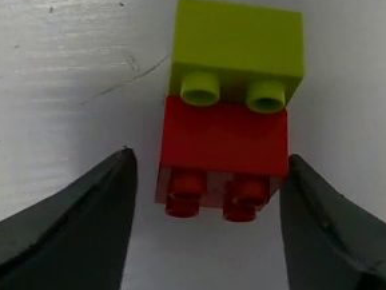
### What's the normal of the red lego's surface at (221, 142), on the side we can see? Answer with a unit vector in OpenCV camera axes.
[0.12, -0.29, -0.95]

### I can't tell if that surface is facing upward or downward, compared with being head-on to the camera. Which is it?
up

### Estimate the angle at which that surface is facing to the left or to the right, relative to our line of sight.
right by 10 degrees

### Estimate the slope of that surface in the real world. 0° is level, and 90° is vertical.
34 degrees

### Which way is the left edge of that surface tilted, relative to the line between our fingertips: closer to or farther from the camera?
closer

